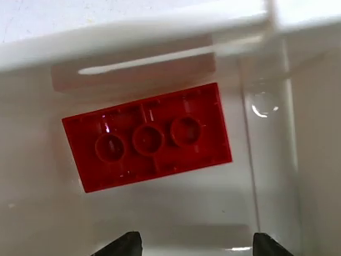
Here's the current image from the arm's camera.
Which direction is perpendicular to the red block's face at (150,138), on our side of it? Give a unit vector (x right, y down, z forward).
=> (-0.17, 0.08, -0.98)
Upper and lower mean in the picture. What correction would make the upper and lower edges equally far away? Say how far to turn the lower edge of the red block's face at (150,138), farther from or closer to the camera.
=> Turn it 7 degrees closer to the camera
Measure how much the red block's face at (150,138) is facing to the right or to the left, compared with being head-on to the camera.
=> 13 degrees left
